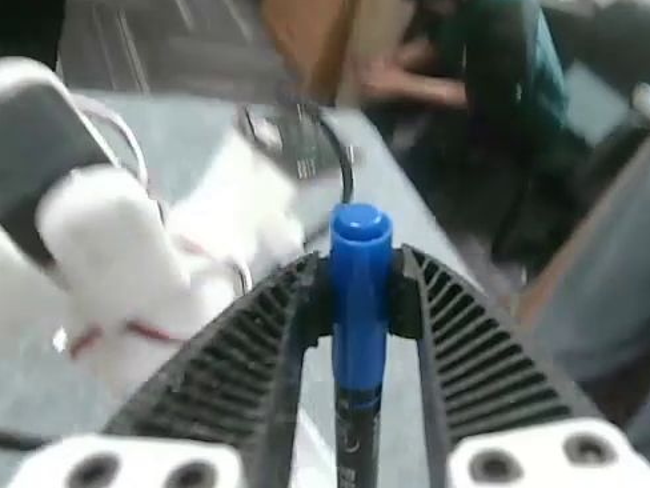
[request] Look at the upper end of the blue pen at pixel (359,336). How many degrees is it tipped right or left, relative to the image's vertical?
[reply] 1° right.
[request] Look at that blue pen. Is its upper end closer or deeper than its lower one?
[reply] Closer.
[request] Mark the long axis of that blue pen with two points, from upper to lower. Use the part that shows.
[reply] (362,204) and (357,487)
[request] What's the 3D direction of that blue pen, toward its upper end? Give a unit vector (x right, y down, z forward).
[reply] x=-0.02, y=-0.80, z=-0.60
